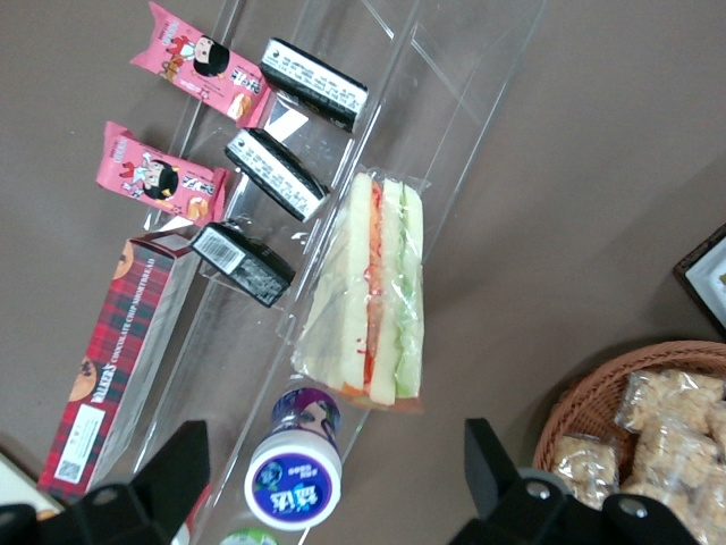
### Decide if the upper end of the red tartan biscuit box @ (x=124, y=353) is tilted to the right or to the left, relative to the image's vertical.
right

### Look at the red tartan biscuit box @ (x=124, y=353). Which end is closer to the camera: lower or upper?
upper

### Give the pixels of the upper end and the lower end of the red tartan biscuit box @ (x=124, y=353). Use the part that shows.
(x=169, y=231) and (x=70, y=499)

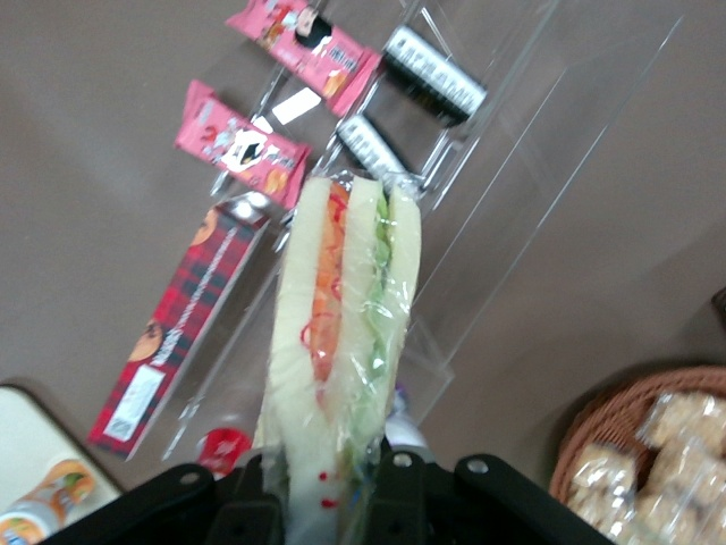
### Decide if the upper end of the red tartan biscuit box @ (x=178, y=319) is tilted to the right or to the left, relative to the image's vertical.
right

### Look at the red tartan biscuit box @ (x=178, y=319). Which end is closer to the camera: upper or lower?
upper

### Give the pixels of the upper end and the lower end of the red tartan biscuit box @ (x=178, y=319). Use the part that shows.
(x=241, y=208) and (x=105, y=449)

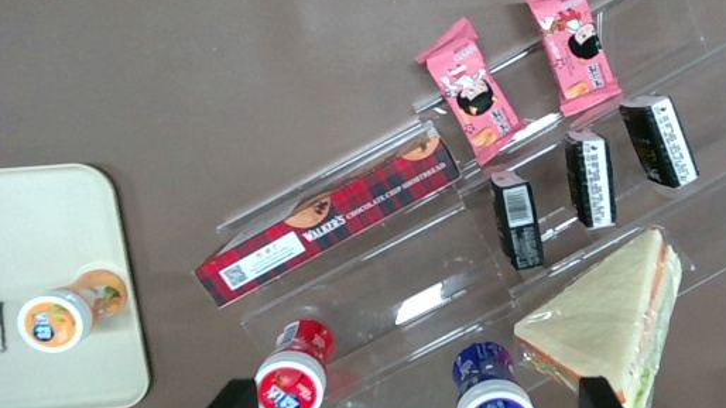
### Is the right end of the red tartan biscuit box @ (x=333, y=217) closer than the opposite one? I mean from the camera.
yes

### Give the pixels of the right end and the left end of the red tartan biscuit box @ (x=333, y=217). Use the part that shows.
(x=450, y=153) and (x=203, y=288)

